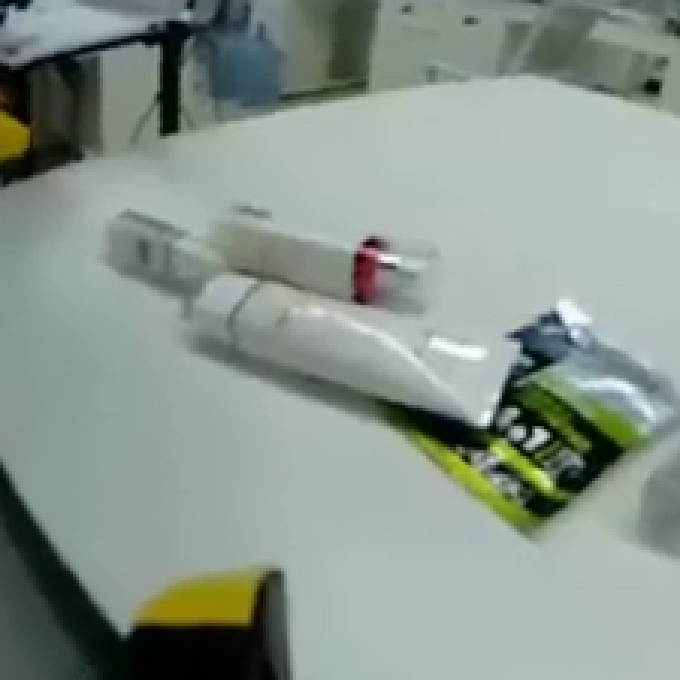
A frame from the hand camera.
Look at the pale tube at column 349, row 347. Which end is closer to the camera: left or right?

Right

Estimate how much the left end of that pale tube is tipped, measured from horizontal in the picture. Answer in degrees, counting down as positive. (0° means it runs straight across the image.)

-17

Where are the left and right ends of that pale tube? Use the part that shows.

column 192, row 294 and column 509, row 393

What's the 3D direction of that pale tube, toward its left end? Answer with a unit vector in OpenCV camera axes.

x=-0.89, y=-0.26, z=0.38

